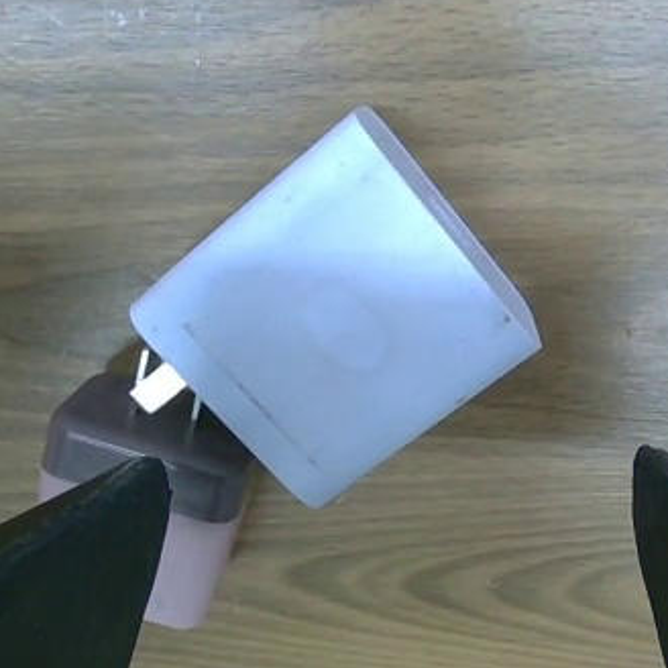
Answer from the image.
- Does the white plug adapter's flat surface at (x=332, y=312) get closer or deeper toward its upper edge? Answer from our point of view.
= Closer.
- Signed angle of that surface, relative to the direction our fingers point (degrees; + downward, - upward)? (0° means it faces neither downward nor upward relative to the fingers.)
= -30
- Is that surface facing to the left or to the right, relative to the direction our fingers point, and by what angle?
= 1 degree to the left.
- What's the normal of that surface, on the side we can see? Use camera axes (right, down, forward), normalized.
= [-0.13, 0.31, -0.94]
